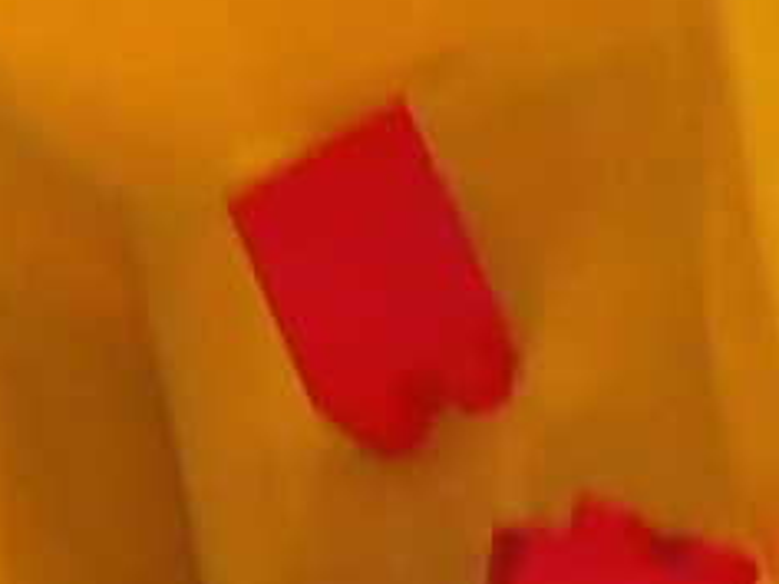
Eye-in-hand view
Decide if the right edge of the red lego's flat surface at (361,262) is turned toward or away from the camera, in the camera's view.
Toward the camera
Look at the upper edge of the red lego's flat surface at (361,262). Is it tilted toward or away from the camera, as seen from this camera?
Away from the camera
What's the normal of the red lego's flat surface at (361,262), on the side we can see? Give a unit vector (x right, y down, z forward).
x=-0.21, y=-0.27, z=-0.94
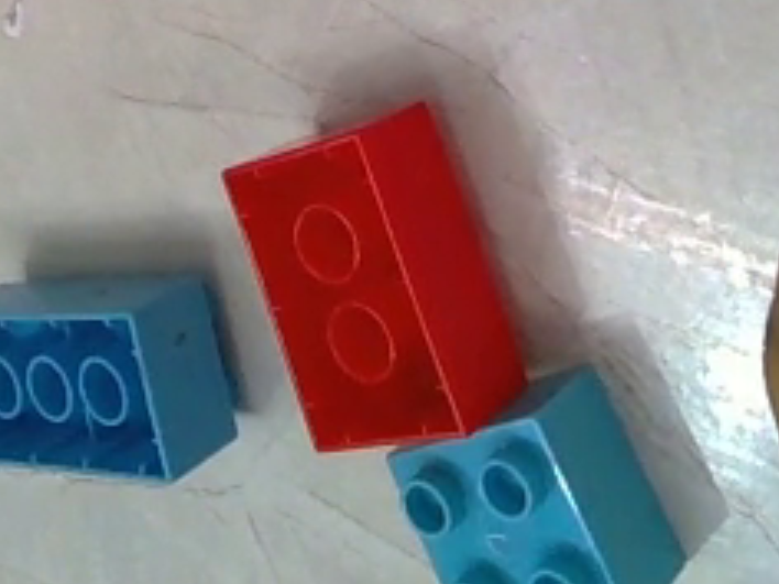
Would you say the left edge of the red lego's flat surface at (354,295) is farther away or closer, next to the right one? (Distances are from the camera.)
Farther away
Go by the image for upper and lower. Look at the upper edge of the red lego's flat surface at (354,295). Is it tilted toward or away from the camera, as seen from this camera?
Toward the camera
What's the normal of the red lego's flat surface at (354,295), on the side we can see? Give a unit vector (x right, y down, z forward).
x=-0.51, y=0.32, z=-0.80
